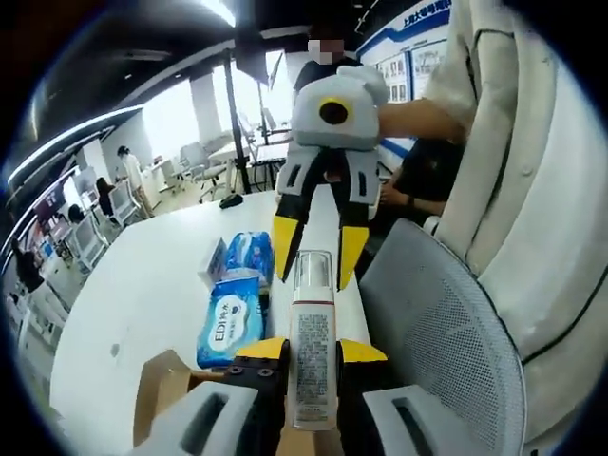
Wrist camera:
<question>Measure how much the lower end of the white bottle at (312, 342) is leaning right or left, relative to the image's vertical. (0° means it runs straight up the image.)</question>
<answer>0 degrees</answer>
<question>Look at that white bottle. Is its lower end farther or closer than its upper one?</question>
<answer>closer</answer>
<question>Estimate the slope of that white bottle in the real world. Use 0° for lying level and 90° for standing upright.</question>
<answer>10 degrees</answer>
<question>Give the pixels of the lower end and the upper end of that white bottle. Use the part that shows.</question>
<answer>(312, 430) and (313, 251)</answer>
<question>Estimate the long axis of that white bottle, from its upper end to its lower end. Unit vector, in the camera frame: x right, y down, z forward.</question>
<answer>x=-0.04, y=0.70, z=-0.71</answer>
